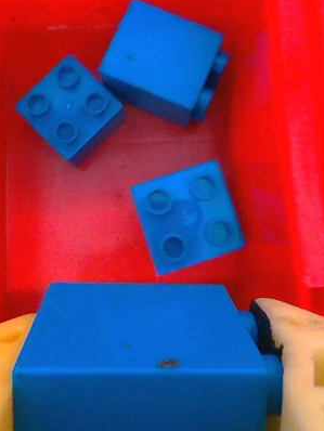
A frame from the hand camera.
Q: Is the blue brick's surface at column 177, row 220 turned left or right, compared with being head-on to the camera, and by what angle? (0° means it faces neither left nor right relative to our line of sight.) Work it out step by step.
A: Normal (right, down, forward): [0.04, -0.02, -1.00]
Result: 4 degrees right
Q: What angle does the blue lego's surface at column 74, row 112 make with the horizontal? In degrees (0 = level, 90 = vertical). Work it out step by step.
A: Normal (right, down, forward): [0.07, 0.04, -1.00]
Up: [0.01, -0.03, -1.00]
Result: 5 degrees
